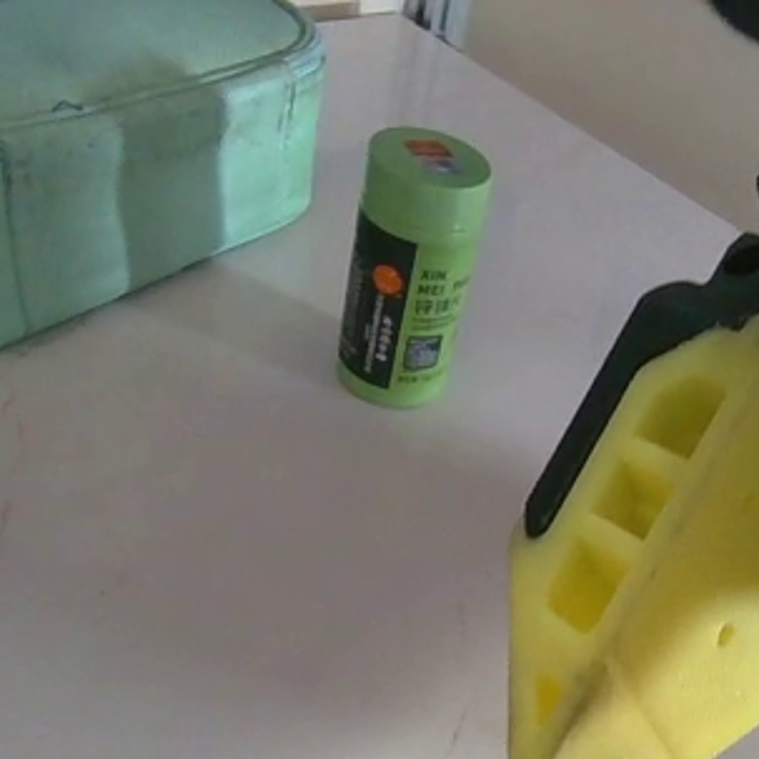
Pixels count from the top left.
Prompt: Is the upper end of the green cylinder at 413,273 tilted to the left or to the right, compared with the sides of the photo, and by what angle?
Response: 12 degrees right.

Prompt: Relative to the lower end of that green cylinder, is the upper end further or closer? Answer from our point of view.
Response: Closer.

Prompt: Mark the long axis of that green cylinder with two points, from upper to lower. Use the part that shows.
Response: 443,134 and 384,404

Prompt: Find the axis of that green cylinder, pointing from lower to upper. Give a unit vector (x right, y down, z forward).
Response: x=0.18, y=-0.81, z=-0.56

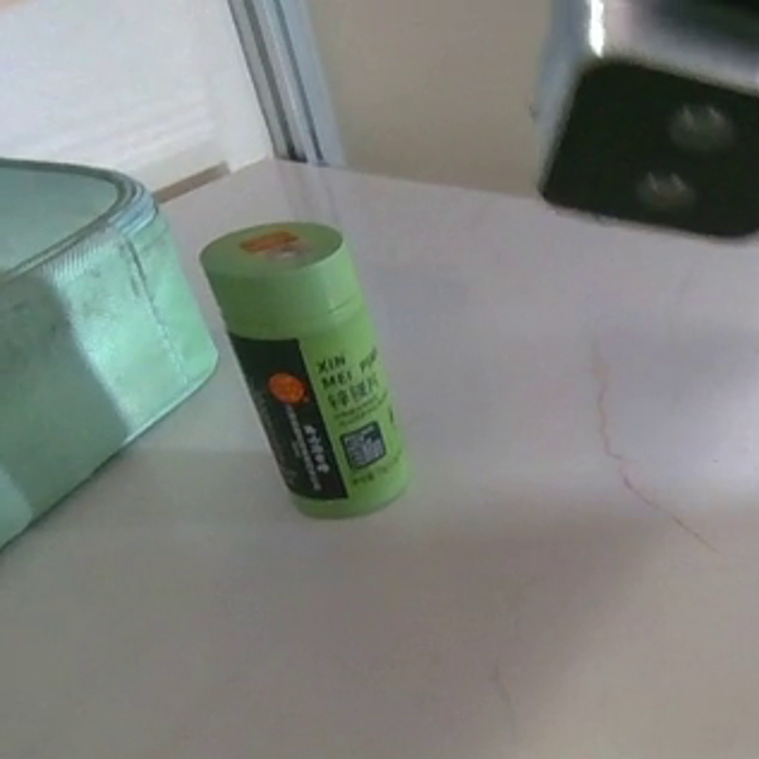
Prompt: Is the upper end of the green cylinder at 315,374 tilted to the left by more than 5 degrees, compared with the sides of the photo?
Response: Yes.

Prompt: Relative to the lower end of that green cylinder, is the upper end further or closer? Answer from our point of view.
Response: Closer.

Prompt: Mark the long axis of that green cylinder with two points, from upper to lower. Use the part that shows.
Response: 268,224 and 359,513

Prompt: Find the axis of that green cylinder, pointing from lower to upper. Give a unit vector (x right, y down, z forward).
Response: x=-0.20, y=-0.87, z=-0.45

